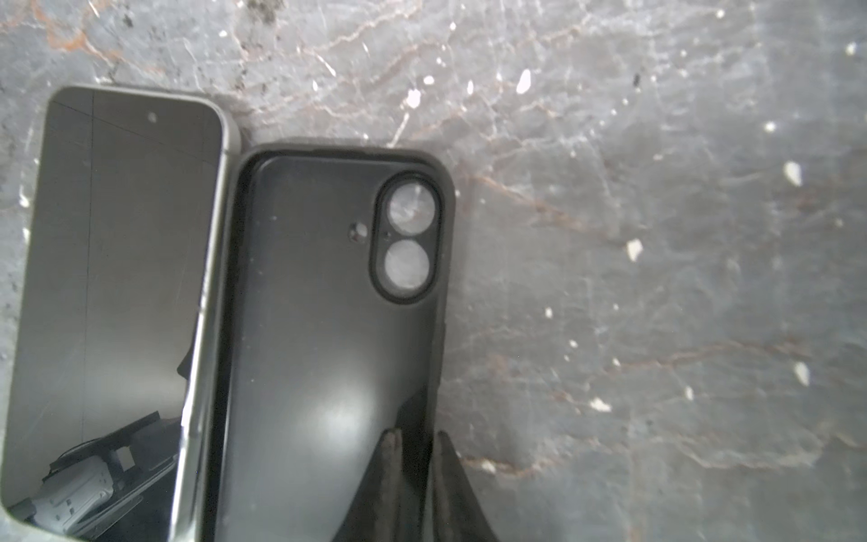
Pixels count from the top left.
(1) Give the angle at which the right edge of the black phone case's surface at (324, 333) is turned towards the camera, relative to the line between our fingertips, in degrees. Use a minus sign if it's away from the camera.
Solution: 5
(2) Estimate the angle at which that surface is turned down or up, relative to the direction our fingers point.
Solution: 27° up
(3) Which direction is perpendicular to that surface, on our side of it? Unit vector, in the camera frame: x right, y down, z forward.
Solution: [-0.03, -0.02, -1.00]
